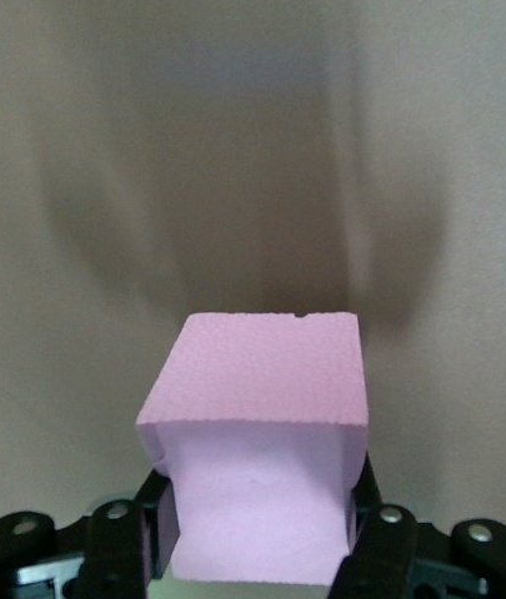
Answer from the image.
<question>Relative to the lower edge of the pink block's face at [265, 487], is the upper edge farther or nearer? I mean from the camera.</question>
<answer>nearer</answer>
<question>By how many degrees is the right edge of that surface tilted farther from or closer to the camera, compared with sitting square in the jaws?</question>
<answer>closer to the camera by 3°</answer>
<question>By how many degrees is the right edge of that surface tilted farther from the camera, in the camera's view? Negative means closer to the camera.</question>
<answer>-8</answer>
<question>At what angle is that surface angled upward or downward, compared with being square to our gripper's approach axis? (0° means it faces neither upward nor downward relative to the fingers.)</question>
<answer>downward by 21°</answer>
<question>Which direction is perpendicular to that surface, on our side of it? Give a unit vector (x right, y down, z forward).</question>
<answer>[-0.13, 0.43, -0.89]</answer>
